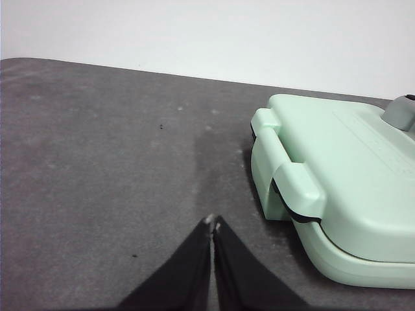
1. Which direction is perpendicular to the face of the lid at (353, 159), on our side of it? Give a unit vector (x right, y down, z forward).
x=0.12, y=-0.84, z=-0.53
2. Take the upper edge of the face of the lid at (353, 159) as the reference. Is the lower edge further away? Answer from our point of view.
no
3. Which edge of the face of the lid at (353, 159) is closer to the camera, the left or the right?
the left edge
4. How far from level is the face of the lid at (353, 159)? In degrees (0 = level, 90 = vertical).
1°
